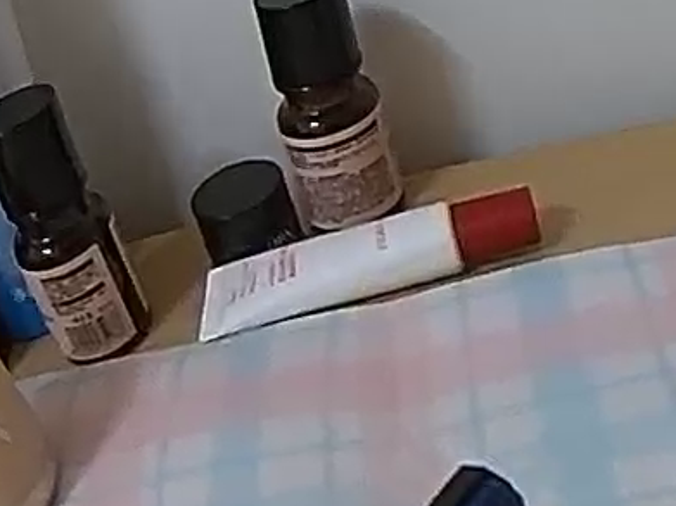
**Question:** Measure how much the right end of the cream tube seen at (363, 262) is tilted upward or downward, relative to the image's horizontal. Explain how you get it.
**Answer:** Ends: right (536, 215); left (192, 310)
Result: Upward by 16 deg

